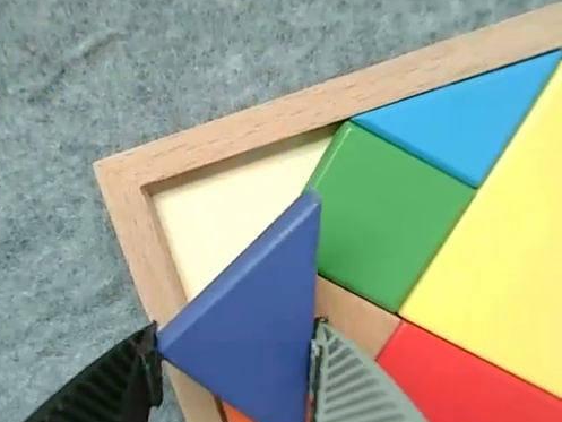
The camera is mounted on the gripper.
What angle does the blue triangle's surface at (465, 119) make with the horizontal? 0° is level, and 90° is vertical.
3°.
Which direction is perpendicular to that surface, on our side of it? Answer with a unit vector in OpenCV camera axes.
(0.06, 0.06, -1.00)
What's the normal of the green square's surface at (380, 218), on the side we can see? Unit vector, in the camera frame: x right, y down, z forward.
(0.05, 0.11, -0.99)
